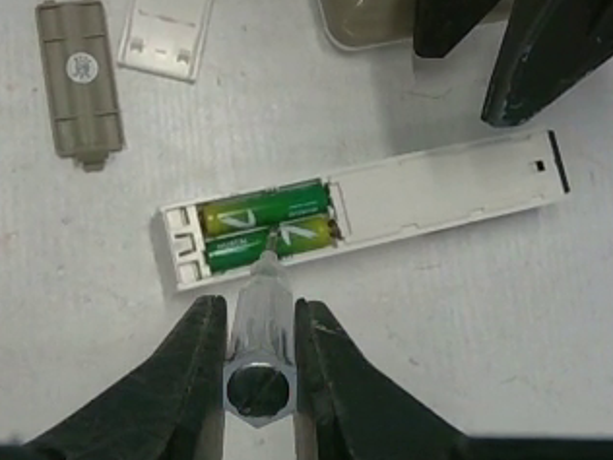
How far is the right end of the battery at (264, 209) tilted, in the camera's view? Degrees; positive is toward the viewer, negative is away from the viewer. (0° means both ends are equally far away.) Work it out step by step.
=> Ends: right (328, 195); left (200, 222)
Axis, left to right (right, down, forward): x=0.93, y=-0.21, z=0.30
Result: -15
